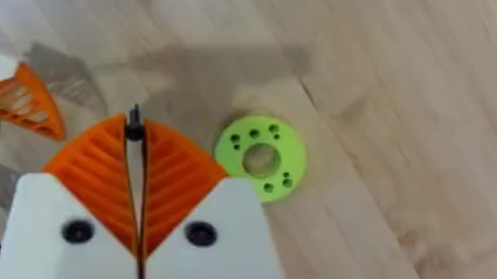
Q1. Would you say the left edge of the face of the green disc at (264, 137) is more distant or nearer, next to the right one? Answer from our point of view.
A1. Nearer.

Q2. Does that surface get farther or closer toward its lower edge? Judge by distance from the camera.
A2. Farther.

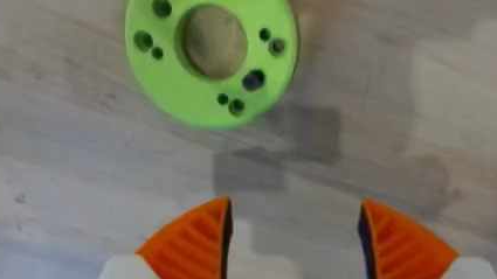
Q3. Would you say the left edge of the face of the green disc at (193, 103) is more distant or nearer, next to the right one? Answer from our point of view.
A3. More distant.

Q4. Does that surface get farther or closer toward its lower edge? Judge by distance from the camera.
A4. Farther.

